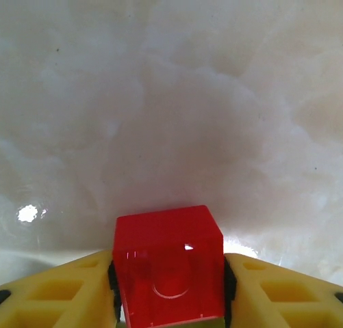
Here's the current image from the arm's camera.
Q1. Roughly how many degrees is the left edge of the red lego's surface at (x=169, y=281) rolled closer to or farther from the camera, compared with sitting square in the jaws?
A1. 7 degrees closer to the camera

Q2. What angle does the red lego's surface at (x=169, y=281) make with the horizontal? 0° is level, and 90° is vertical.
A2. 7 degrees

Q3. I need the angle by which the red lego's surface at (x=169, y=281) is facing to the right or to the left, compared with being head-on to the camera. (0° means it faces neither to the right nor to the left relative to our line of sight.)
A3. 8 degrees to the right

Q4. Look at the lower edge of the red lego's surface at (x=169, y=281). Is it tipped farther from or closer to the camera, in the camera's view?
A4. farther from the camera

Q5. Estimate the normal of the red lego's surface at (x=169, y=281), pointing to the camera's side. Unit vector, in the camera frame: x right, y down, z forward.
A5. x=0.12, y=0.19, z=-0.97

